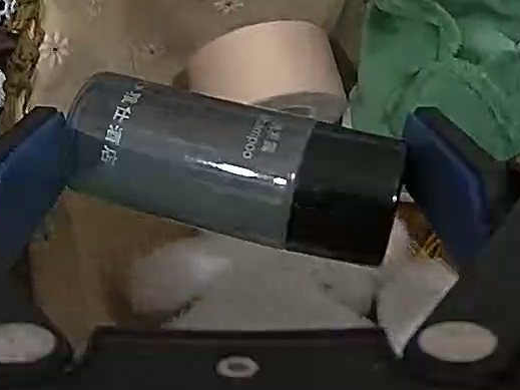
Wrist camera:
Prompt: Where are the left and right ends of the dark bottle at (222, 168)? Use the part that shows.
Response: (49, 114) and (396, 213)

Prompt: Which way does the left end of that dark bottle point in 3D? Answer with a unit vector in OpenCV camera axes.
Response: [-0.95, -0.27, 0.15]

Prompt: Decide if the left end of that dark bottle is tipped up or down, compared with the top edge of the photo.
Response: Up

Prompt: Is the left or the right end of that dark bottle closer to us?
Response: Right

